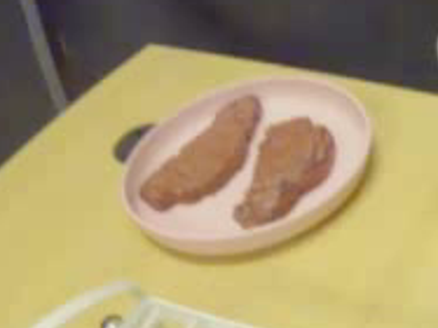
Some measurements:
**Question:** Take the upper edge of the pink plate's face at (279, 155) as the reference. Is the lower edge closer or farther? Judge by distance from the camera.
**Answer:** Closer.

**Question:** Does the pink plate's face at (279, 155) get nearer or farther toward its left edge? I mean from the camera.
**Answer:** Farther.

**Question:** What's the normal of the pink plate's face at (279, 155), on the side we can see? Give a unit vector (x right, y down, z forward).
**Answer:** (-0.25, -0.78, -0.58)

